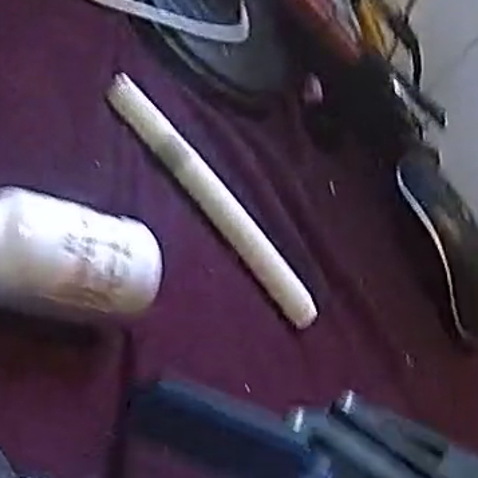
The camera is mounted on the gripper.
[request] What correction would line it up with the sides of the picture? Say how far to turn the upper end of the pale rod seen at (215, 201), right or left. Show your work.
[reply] Ends: upper (111, 81); lower (310, 326)
Result: turn it right by 39°
